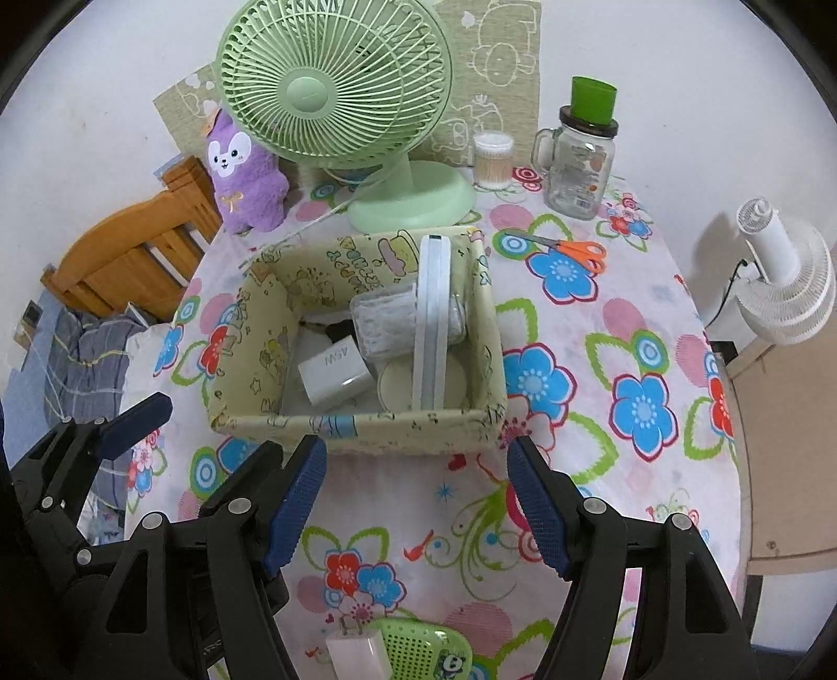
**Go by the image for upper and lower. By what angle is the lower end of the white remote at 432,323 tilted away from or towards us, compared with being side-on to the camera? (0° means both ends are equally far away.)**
6 degrees towards

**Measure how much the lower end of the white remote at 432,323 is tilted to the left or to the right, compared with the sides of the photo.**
4 degrees left

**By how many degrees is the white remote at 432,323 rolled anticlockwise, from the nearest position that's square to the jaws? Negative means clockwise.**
-4

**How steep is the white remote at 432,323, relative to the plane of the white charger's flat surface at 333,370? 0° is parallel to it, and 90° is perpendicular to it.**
26 degrees

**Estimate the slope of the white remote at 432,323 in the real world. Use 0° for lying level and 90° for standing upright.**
27 degrees

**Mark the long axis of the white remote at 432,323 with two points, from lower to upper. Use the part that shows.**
426,411 and 437,235

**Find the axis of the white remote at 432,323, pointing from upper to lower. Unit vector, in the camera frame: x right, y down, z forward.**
[-0.07, 1.00, -0.04]

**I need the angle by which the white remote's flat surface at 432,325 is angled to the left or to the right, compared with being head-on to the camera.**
3 degrees left

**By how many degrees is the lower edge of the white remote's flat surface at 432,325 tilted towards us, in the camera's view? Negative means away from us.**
5

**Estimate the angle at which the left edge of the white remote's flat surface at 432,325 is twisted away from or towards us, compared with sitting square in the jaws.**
6 degrees away

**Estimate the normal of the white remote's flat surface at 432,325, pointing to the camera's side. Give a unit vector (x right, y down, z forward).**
[-0.09, -0.04, -1.00]

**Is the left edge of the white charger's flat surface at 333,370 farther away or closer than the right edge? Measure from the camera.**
Farther away

